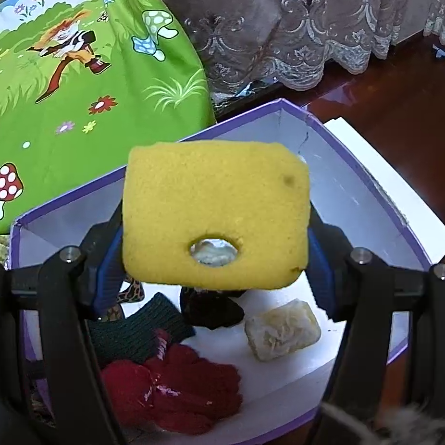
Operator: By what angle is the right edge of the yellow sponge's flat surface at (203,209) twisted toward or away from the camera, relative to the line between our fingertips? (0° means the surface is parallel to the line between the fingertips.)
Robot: Toward by 3 degrees
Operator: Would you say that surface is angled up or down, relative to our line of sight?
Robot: Up
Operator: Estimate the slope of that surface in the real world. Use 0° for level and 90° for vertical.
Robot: 16 degrees
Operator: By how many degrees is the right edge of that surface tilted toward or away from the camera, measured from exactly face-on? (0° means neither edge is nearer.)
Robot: Toward by 6 degrees
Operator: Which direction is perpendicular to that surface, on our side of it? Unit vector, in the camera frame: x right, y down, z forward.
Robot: (-0.04, -0.11, -0.99)
